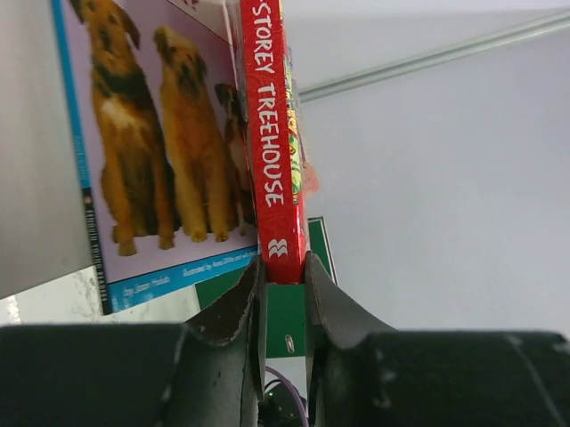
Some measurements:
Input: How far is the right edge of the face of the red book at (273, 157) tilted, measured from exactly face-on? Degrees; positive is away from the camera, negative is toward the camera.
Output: -7
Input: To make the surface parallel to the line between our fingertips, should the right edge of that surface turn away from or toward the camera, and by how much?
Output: turn it 4 degrees away from the camera
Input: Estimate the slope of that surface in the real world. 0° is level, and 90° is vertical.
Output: 72 degrees
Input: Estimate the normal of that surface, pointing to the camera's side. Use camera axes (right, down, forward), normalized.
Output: x=-0.09, y=0.04, z=-0.99
